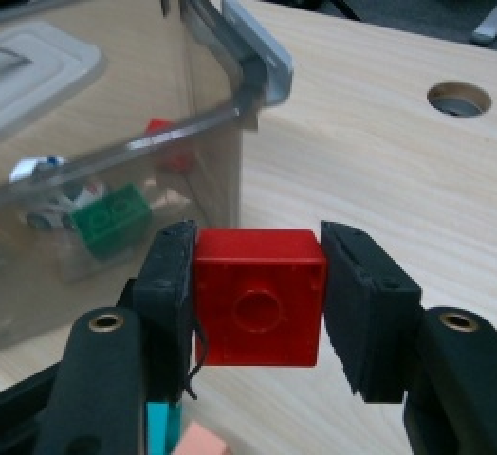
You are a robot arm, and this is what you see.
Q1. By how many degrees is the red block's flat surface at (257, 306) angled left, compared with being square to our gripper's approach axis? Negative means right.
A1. 2

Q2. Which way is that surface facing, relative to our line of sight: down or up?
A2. down

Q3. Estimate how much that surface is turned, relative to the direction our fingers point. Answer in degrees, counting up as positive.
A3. 0

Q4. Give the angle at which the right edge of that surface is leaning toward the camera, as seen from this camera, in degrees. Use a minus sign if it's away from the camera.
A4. -2

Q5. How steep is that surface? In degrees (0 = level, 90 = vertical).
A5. 55°

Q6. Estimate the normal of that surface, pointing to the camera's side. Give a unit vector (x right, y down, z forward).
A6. [0.02, 0.32, -0.95]

